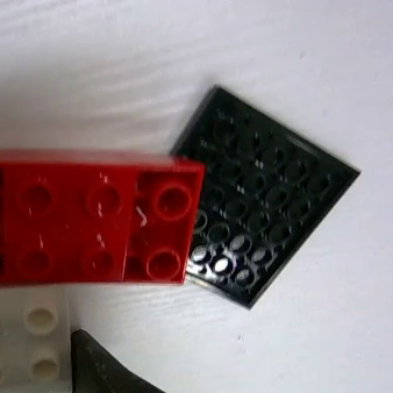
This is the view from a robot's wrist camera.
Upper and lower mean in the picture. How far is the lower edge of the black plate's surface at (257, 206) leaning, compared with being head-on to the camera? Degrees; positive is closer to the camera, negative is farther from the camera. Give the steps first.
Normal (right, down, forward): x=0.32, y=0.25, z=-0.92
Result: -17
